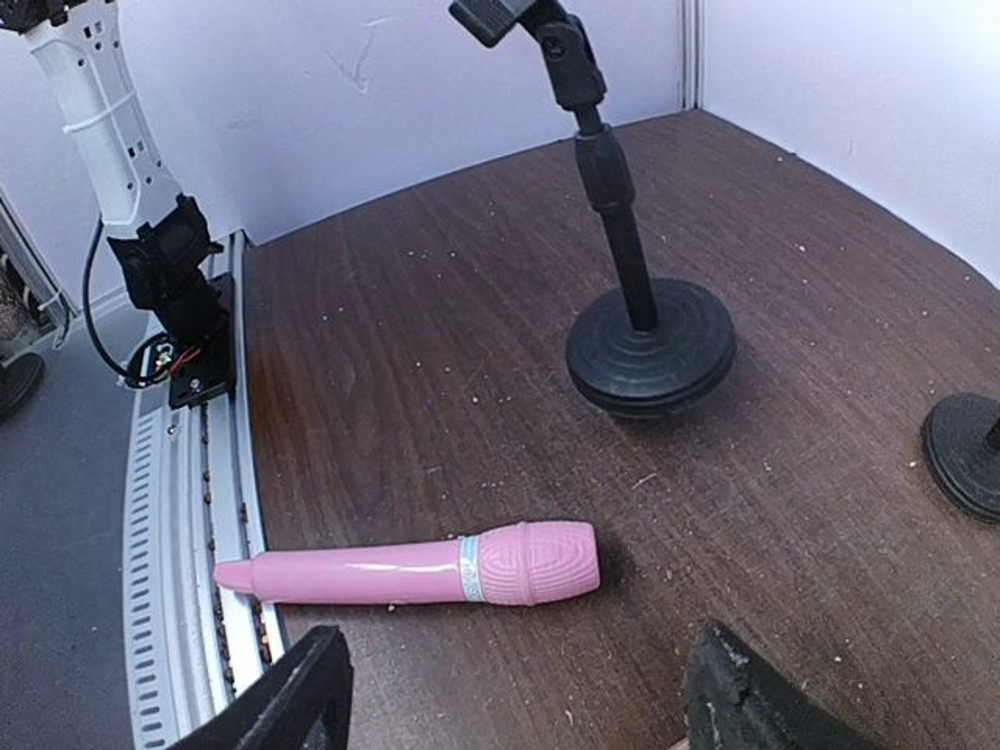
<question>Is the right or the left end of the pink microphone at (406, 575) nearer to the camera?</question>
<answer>right</answer>
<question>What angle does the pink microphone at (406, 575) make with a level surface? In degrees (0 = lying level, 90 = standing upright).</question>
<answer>6°</answer>
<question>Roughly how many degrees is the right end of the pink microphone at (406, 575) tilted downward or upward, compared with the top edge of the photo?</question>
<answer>up by 4°</answer>
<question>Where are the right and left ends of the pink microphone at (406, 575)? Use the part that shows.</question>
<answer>(596, 555) and (214, 579)</answer>
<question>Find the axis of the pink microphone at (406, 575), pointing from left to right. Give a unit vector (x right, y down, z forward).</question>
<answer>[0.97, -0.17, -0.16]</answer>
